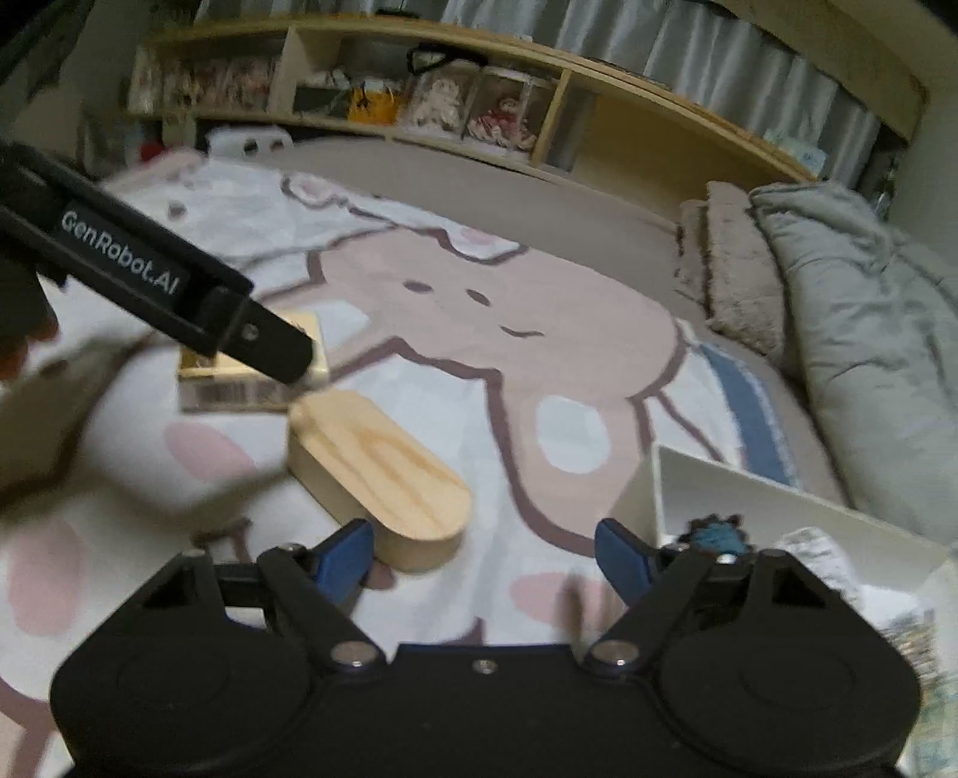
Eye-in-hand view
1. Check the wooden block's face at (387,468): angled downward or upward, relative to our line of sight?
up
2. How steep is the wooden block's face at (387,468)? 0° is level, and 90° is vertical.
6 degrees
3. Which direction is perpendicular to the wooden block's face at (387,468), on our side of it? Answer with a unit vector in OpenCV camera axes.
x=0.20, y=-0.76, z=-0.61
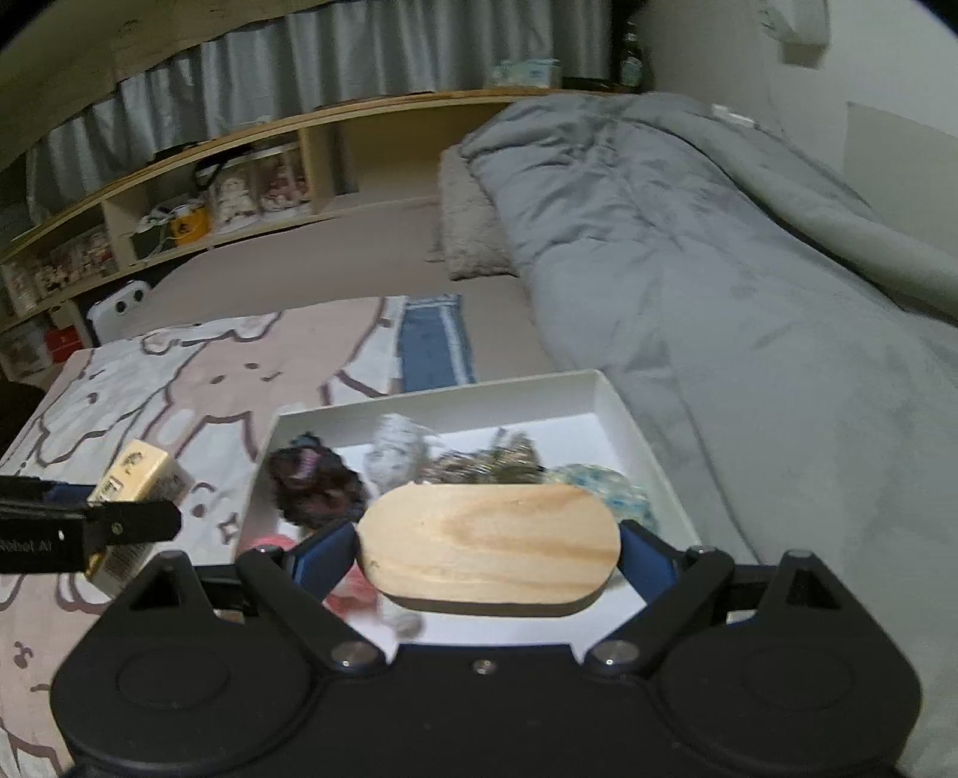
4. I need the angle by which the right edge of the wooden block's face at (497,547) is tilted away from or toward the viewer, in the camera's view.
toward by 3 degrees
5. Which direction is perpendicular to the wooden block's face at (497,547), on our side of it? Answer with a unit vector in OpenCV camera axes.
x=-0.08, y=-0.74, z=-0.66
